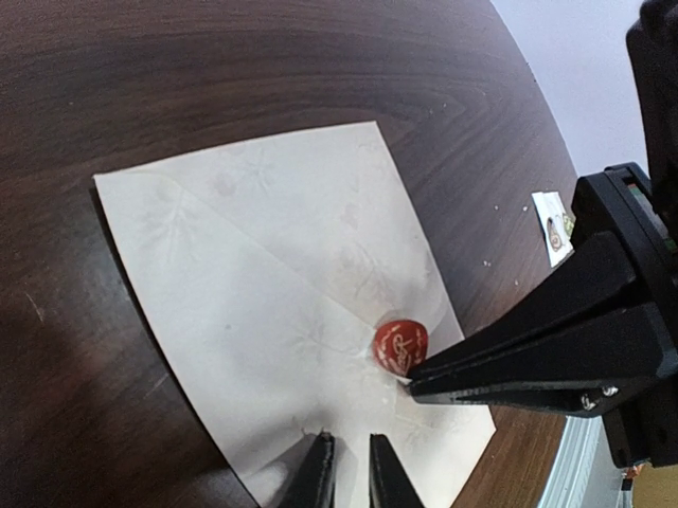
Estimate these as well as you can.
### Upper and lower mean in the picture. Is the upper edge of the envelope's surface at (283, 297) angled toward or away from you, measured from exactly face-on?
Away.

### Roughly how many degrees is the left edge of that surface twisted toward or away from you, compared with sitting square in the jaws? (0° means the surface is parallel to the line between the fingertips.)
41 deg toward.

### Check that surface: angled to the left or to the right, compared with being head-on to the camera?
Right.

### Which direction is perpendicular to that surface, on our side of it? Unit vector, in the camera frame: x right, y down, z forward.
[0.63, -0.22, -0.74]

